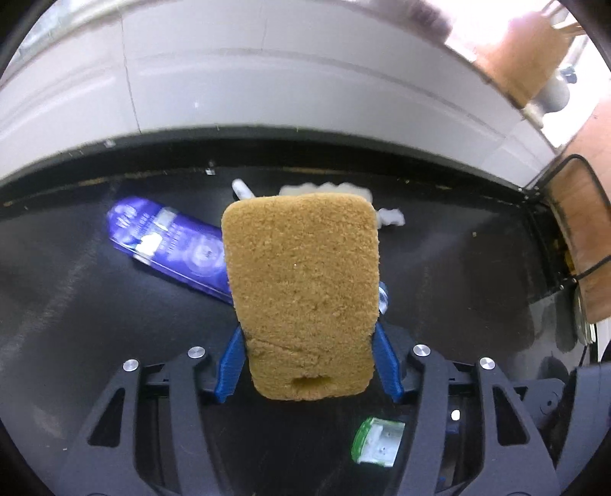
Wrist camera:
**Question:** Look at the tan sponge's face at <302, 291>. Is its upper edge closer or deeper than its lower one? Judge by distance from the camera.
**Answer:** closer

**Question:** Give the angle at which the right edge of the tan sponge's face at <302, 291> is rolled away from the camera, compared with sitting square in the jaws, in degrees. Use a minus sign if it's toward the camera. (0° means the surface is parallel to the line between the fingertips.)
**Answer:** 1

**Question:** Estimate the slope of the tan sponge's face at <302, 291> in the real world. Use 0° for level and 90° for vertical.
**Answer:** 38 deg

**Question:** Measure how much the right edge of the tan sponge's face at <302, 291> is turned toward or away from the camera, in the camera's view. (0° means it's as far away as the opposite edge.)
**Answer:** away by 1 deg

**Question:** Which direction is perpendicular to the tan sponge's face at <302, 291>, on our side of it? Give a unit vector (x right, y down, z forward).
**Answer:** [0.03, 0.16, -0.99]

